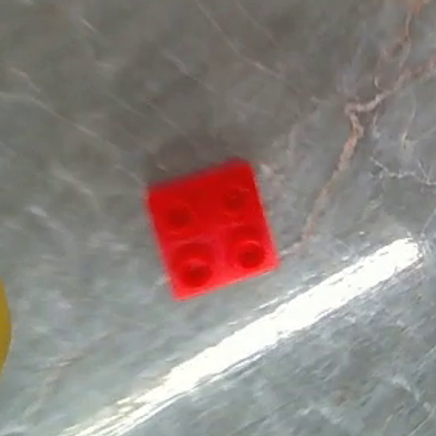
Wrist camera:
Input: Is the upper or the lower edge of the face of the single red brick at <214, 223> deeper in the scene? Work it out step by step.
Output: Normal (right, down, forward): [0.09, 0.19, -0.98]
Result: lower
